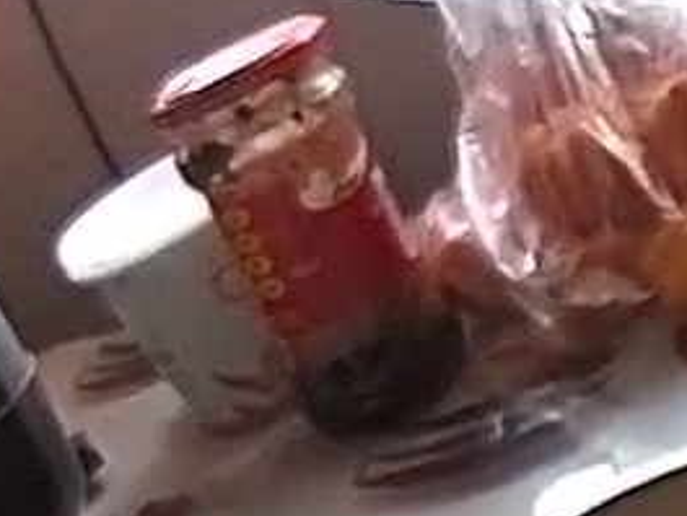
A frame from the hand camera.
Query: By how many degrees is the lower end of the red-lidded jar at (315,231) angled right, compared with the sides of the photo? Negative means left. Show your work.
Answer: Ends: lower (408,419); upper (229,42)
Result: 25
